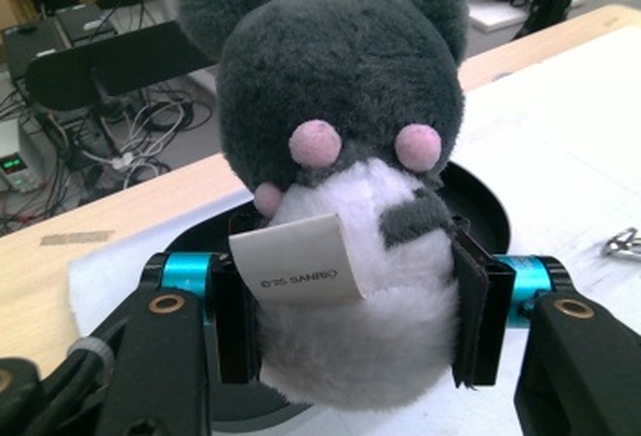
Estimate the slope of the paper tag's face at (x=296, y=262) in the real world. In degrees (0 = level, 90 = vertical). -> 71 degrees
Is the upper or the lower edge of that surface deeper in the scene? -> The lower edge
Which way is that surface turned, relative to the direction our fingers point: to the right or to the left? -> To the left
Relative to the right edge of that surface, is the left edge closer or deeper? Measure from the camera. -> Deeper
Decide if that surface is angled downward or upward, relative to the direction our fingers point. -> Downward
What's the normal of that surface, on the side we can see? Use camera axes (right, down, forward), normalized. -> [-0.17, 0.49, -0.86]
